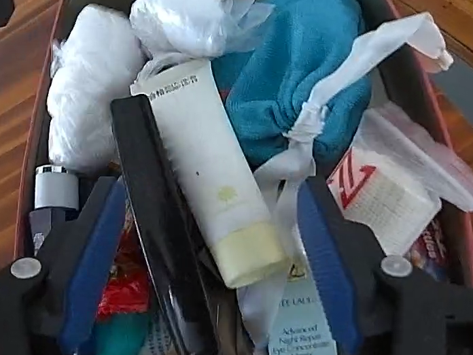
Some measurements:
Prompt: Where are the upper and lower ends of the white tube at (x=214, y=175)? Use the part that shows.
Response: (x=170, y=68) and (x=260, y=281)

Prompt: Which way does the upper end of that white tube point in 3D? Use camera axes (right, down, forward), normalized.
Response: (-0.37, -0.80, 0.47)

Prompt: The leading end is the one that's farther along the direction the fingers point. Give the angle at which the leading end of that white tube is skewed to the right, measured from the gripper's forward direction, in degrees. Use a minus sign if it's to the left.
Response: -22

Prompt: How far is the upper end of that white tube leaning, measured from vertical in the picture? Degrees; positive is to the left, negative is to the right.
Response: 23

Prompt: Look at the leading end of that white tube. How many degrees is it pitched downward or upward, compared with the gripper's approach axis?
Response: up by 31 deg

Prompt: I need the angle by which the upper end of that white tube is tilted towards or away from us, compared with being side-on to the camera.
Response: away by 32 deg

